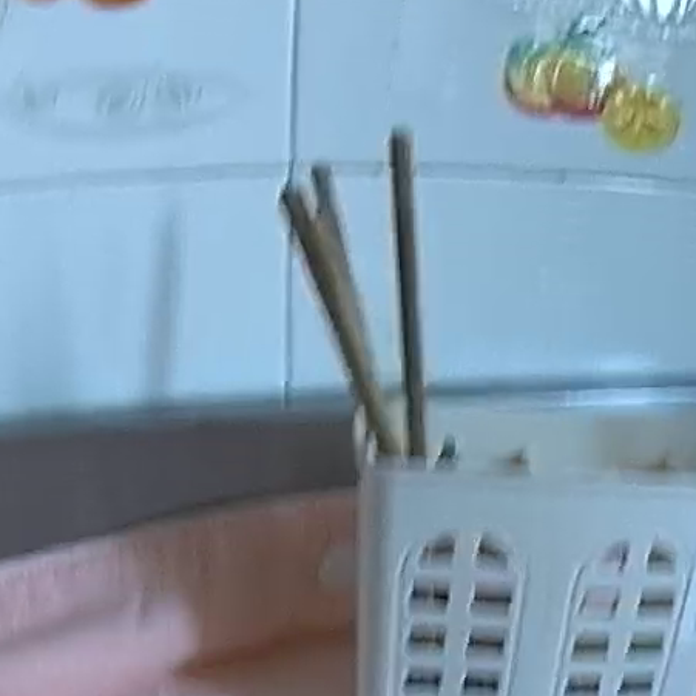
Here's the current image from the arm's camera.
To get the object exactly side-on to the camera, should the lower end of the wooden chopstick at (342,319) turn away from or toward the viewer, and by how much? turn it toward the viewer by 28°
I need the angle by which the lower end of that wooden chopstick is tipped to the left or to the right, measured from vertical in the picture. to the right by 20°
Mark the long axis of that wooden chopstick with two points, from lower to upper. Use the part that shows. (392,458) and (292,181)
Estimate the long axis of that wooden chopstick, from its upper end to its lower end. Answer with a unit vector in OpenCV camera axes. x=0.30, y=0.82, z=0.49
